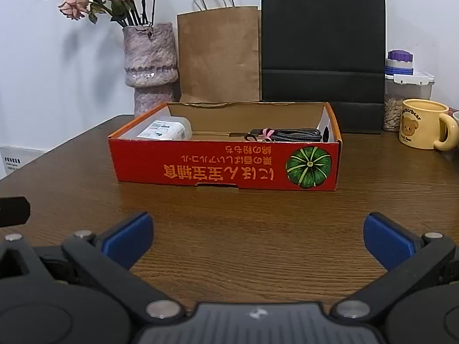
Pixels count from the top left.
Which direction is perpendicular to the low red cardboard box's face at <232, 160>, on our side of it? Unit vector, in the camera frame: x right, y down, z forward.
[-0.20, 0.47, -0.86]
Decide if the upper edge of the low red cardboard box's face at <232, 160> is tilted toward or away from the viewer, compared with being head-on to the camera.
toward
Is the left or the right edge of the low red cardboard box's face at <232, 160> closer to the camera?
right
